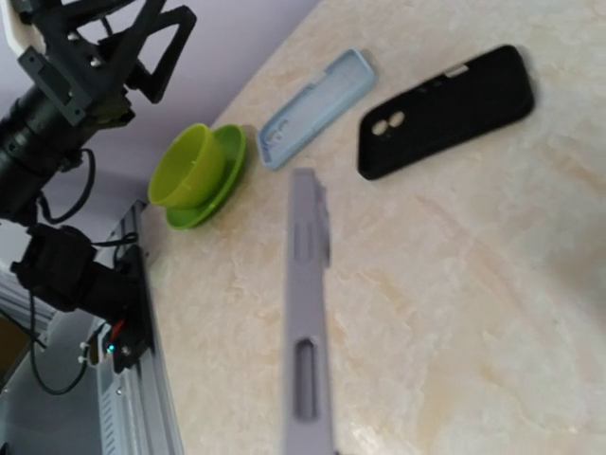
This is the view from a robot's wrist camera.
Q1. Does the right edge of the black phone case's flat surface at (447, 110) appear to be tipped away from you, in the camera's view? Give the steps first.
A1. Normal (right, down, forward): [-0.68, -0.46, -0.58]
Result: no

